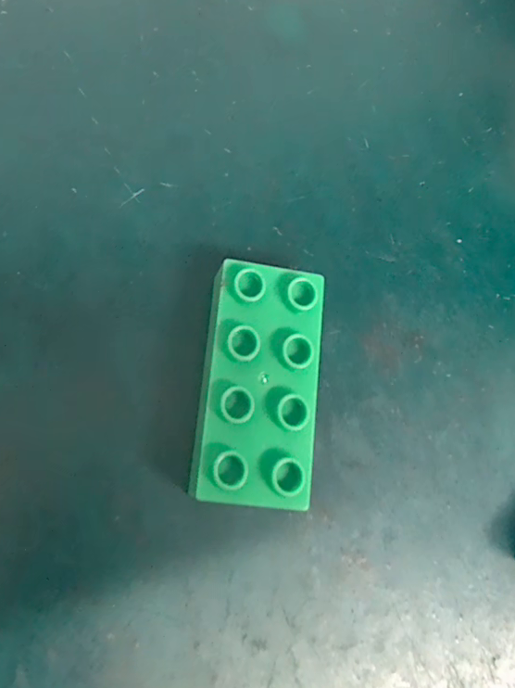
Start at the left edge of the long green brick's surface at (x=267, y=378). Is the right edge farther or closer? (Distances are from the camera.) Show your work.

Normal (right, down, forward): x=0.17, y=-0.19, z=-0.97
Result: Farther.

